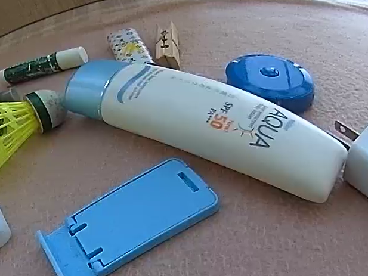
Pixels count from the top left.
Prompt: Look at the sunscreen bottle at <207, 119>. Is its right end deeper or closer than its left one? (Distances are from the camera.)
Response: Closer

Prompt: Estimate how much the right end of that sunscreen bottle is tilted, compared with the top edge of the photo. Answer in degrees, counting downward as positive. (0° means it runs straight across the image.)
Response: 20

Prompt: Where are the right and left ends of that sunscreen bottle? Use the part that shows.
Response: <339, 183> and <64, 83>

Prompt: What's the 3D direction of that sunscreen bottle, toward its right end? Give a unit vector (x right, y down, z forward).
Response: [0.85, 0.30, -0.43]

